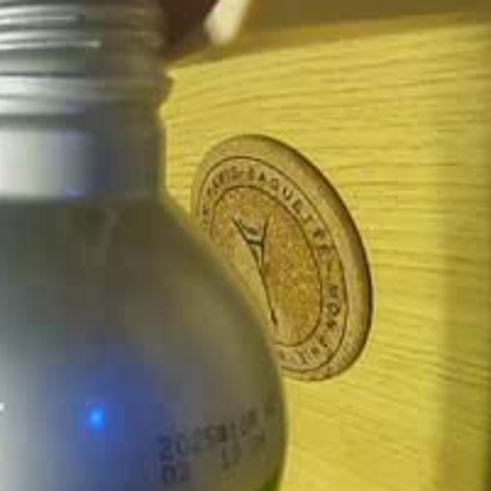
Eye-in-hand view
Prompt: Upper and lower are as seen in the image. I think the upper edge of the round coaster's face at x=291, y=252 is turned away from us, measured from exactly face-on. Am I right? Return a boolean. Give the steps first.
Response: Normal (right, down, forward): x=-0.76, y=0.30, z=-0.58
Result: false

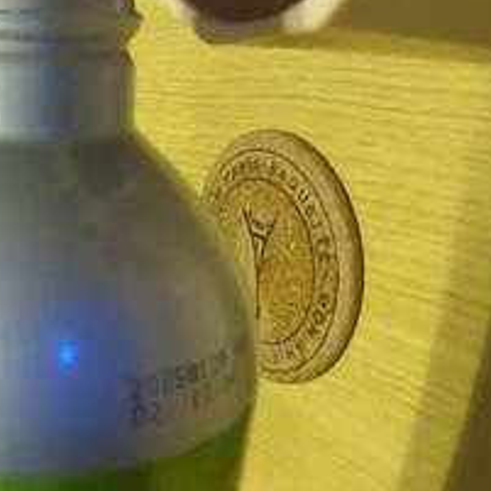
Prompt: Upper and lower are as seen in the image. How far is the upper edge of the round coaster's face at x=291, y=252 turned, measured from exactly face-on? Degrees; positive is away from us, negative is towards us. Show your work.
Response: Normal (right, down, forward): x=-0.82, y=0.10, z=-0.57
Result: -9

